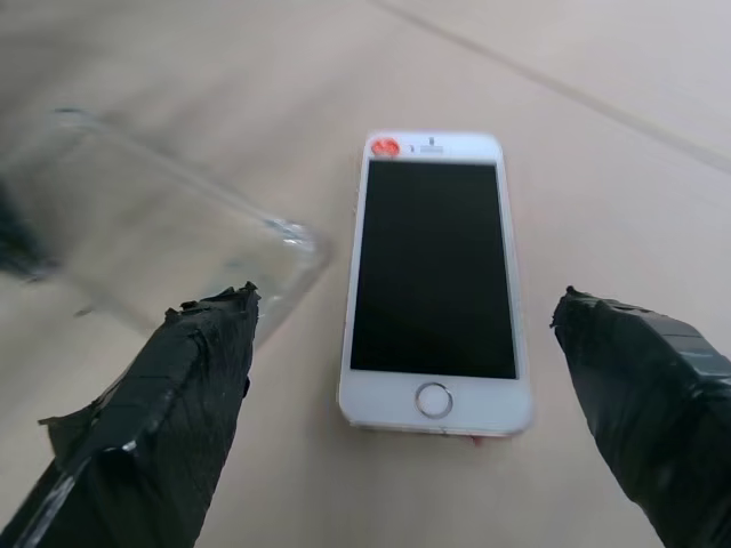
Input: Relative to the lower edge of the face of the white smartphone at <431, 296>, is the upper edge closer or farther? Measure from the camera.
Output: farther
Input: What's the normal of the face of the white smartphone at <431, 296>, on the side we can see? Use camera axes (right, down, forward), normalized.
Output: [0.00, -0.50, -0.86]
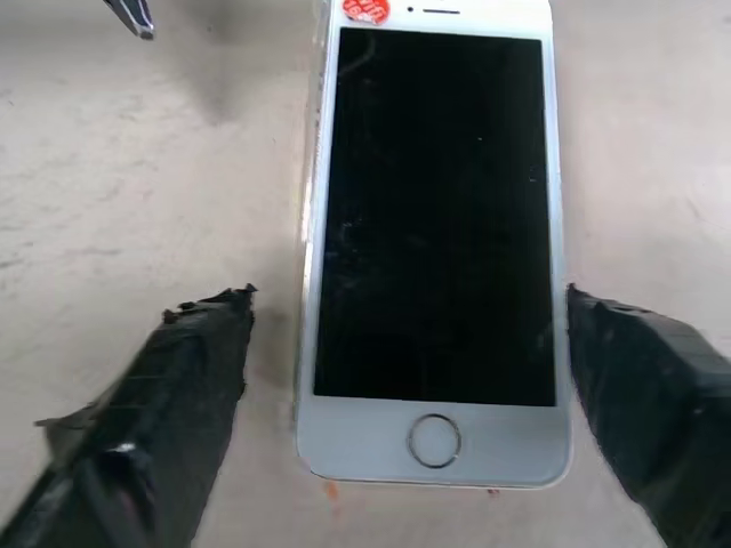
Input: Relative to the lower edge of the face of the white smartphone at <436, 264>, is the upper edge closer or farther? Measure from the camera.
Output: farther
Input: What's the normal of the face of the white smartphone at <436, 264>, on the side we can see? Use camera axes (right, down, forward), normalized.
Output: [0.04, -0.21, -0.98]
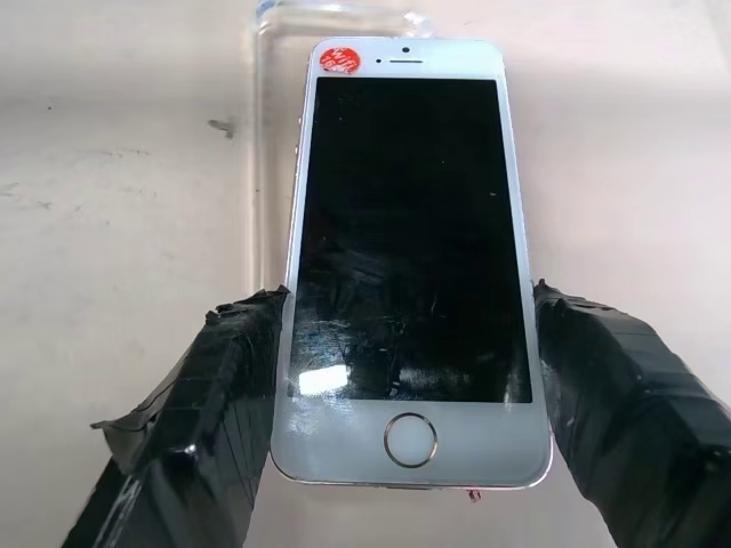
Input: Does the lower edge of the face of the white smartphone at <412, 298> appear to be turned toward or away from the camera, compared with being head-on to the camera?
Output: toward
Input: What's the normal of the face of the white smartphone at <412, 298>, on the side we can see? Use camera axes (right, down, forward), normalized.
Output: [0.00, -0.39, -0.92]
